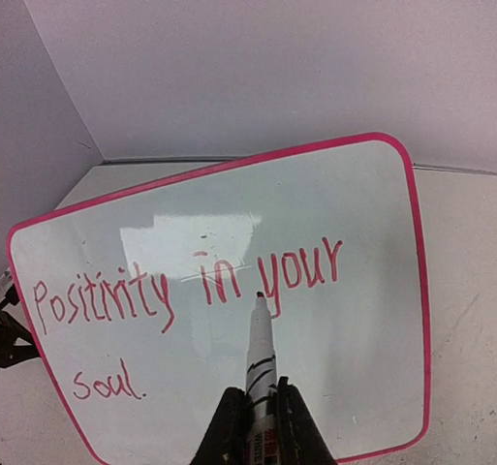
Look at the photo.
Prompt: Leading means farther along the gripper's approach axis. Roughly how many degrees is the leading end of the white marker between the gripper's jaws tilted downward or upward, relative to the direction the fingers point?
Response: 5° downward

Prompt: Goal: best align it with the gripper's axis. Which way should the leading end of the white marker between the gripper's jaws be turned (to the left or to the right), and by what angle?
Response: Turn it 1° to the left

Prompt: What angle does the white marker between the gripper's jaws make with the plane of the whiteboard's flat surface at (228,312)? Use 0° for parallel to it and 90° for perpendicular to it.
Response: 77°

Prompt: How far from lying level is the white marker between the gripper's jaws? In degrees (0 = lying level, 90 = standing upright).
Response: 24°

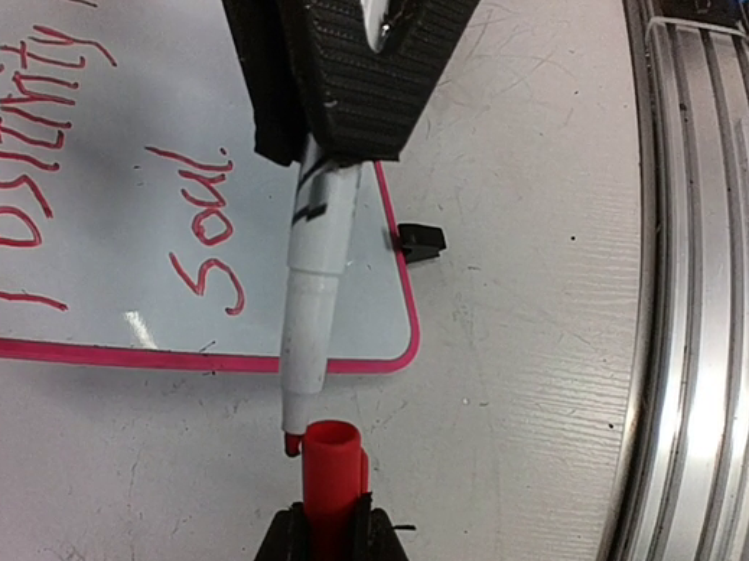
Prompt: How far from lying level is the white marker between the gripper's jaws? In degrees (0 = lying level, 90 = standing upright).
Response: 28°

